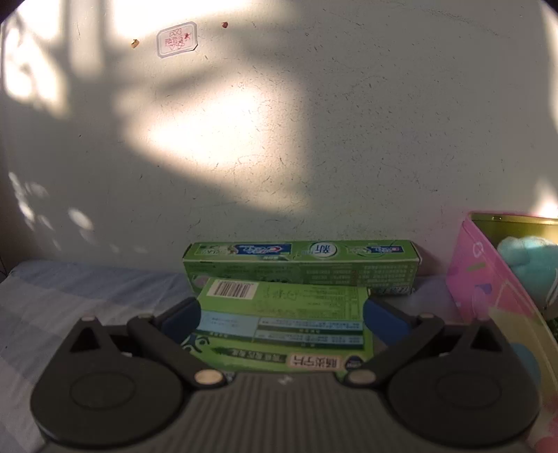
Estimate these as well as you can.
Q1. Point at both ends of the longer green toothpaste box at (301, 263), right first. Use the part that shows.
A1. (420, 267) and (183, 256)

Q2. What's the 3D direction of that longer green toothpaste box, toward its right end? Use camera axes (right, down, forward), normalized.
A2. (0.99, 0.03, -0.12)

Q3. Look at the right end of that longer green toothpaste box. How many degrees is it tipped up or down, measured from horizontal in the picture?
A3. 2° down

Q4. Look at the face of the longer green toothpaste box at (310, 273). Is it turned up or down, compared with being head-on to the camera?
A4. Down

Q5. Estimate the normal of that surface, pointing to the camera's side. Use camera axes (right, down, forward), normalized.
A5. (-0.11, 0.41, -0.91)

